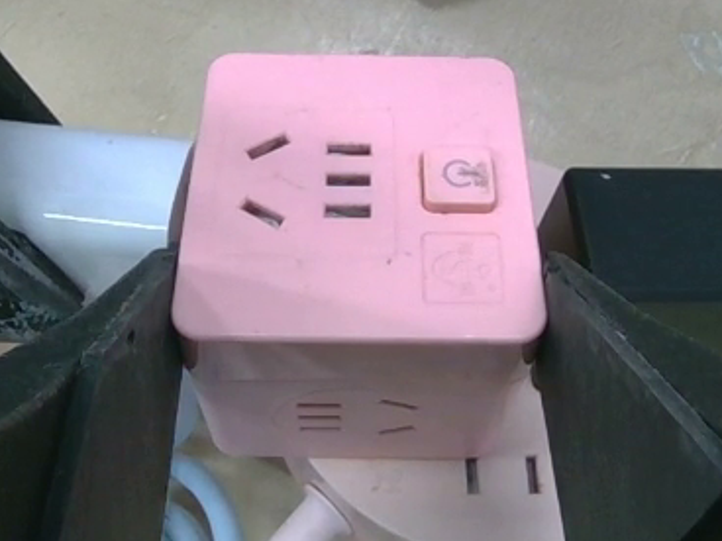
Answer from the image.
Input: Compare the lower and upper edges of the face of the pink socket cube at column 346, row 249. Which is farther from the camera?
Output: Upper.
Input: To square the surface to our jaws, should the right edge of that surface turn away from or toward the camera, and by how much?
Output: 0 degrees.
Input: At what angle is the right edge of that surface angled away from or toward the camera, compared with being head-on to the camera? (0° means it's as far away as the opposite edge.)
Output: Toward by 1 degree.
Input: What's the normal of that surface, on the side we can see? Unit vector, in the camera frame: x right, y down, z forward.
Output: (0.00, -0.41, -0.91)
